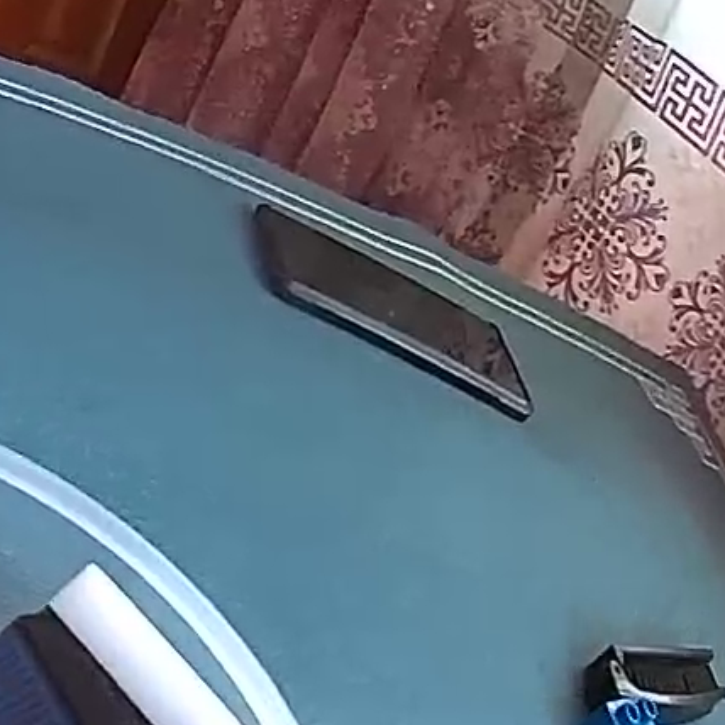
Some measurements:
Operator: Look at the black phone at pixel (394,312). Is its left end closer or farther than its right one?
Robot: closer
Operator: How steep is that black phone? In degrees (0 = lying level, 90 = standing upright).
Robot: 1°
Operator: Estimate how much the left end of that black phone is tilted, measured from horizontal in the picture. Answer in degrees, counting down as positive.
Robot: -29
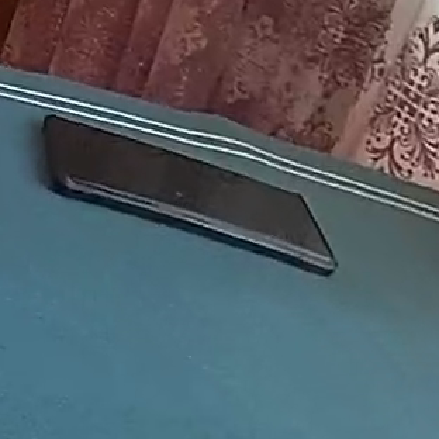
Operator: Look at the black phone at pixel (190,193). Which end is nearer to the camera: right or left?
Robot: the left end
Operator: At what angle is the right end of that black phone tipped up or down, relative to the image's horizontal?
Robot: down by 19°
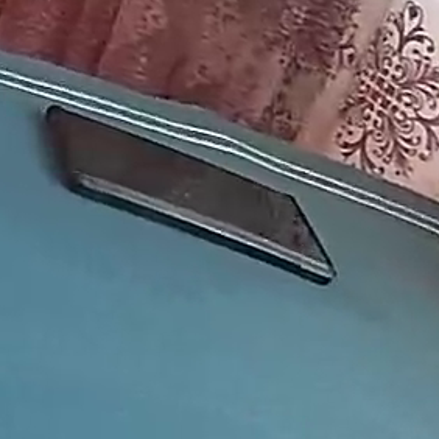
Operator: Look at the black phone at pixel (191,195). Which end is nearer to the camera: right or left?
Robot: the left end
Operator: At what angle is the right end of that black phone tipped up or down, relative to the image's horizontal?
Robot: down by 21°
